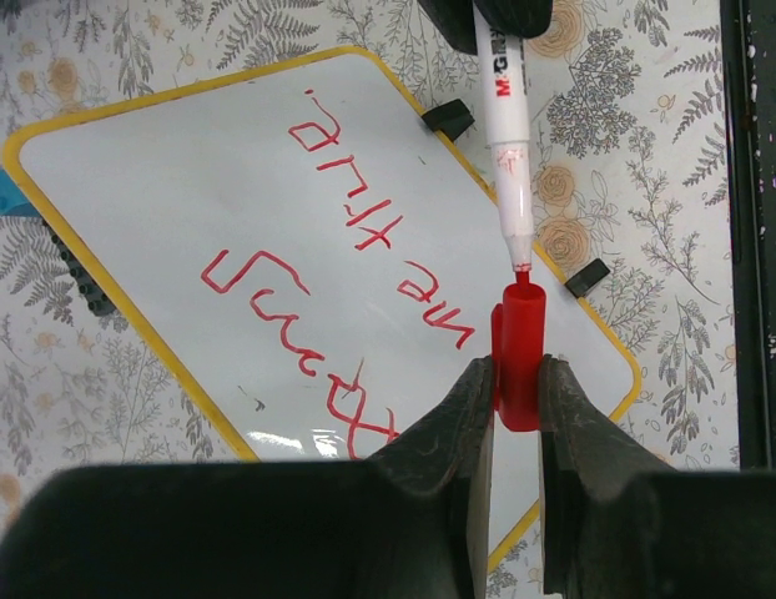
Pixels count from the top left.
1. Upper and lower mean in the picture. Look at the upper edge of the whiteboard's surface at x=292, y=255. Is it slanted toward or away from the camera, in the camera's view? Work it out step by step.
Normal (right, down, forward): (0.23, -0.41, -0.88)
Result: away from the camera
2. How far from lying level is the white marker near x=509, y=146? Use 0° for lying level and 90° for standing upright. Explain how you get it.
Ends: lower x=522, y=271; upper x=494, y=4
Axis, upper to lower (right, down, forward): (0.17, 0.95, 0.26)
Up: (-0.45, 0.11, -0.89)
Result: 11°
